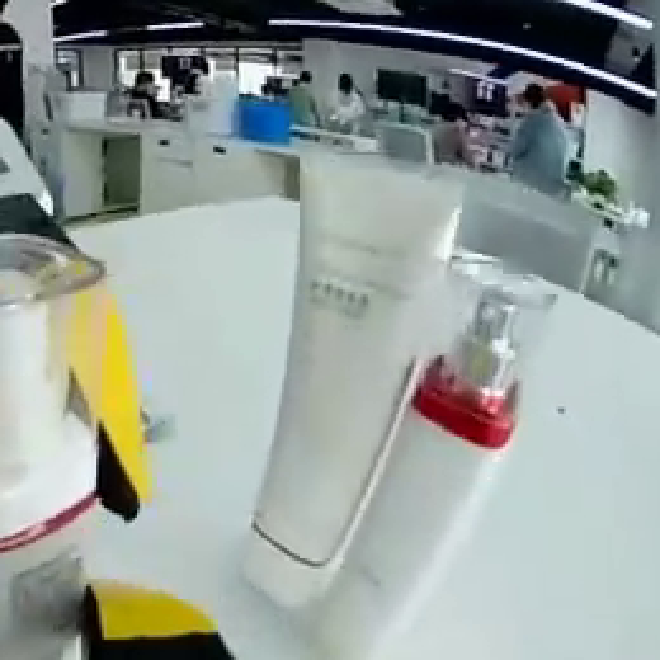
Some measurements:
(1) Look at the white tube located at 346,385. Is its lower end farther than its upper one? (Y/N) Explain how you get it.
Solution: Ends: lower 269,598; upper 385,163
Axis, upper to lower (right, down, forward): [-0.21, 0.93, 0.31]
Result: Y
